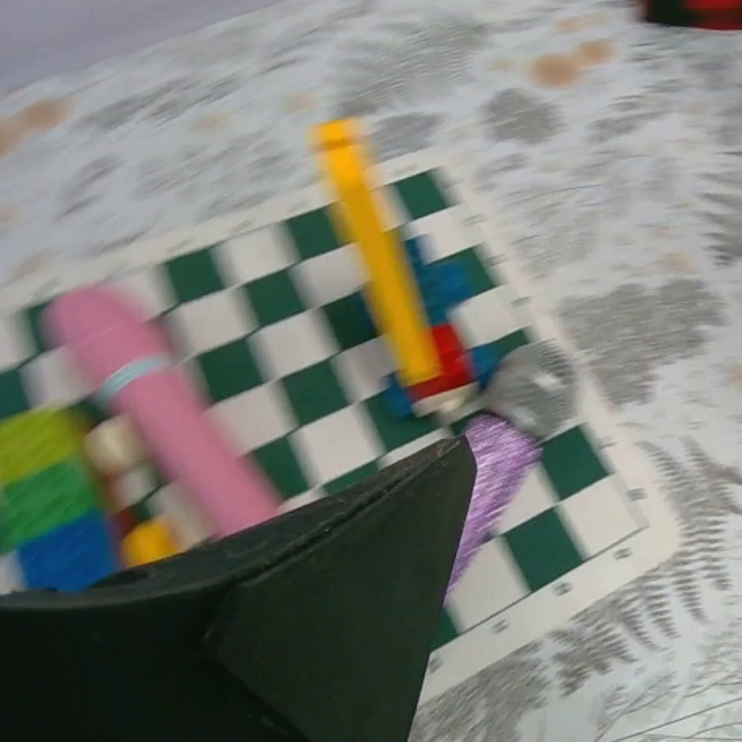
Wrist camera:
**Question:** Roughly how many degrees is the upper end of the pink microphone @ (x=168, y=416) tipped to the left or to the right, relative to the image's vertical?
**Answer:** to the left by 38°

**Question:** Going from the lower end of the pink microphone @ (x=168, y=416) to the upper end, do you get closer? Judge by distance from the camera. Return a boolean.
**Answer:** false

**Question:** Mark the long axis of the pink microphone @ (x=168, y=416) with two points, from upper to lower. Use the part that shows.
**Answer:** (x=69, y=292) and (x=256, y=527)

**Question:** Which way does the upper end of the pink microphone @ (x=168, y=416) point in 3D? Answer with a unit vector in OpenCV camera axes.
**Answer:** [-0.57, -0.71, 0.41]

